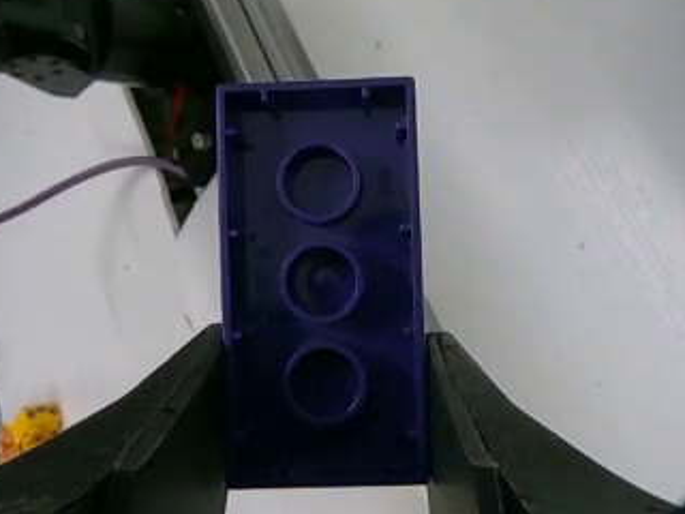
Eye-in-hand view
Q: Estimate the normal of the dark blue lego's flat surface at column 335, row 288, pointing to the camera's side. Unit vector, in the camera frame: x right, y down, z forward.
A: (-0.07, -0.08, -0.99)
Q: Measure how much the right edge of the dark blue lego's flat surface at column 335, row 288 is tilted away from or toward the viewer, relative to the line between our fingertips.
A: 2° toward the viewer
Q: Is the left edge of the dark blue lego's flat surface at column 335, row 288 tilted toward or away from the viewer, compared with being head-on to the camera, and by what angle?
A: 4° away from the viewer
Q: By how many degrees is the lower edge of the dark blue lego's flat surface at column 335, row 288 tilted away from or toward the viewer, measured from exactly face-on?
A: 3° toward the viewer
